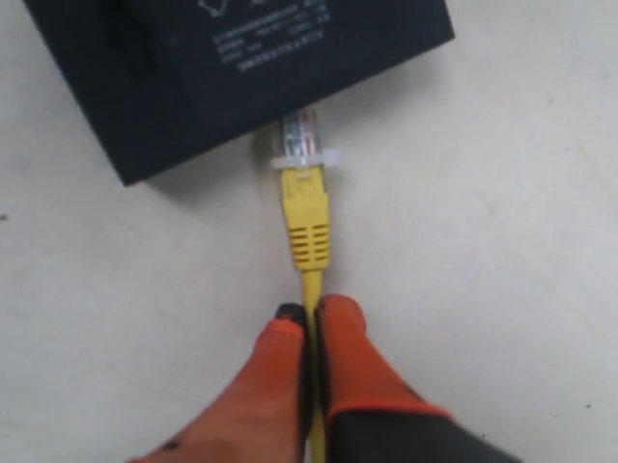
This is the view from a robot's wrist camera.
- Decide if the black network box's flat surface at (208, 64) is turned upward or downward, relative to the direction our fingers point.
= Up.
